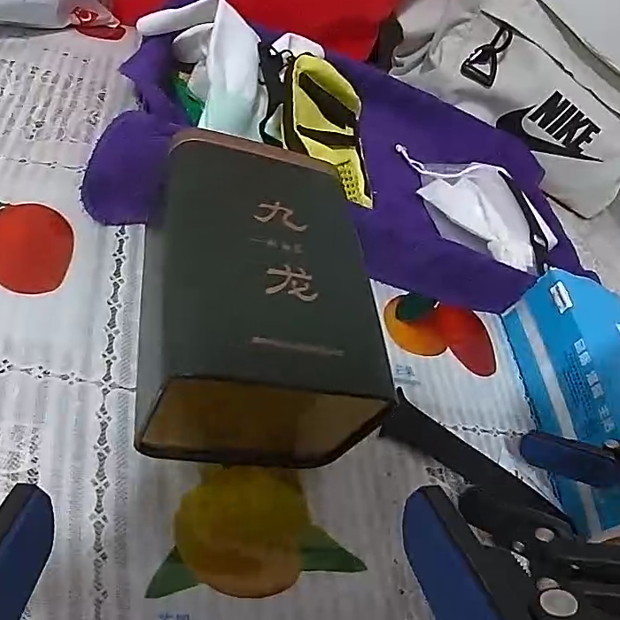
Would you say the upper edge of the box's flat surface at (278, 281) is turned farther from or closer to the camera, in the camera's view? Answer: farther from the camera
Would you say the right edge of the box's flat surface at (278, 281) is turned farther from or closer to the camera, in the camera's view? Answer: farther from the camera
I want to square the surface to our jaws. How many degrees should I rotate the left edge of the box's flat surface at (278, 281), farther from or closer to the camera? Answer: turn it farther from the camera by 17 degrees
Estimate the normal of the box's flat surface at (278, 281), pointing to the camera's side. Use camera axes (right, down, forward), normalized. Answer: x=0.42, y=-0.57, z=-0.70
